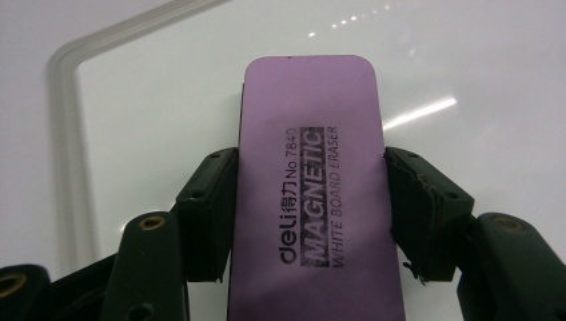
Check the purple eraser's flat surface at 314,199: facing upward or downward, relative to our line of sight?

Up

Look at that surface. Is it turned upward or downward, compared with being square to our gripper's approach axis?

Up

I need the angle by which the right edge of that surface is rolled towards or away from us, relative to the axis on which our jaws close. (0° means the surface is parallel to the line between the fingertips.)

Towards by 2°

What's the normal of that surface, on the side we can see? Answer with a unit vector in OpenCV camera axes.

(-0.03, -0.36, -0.93)

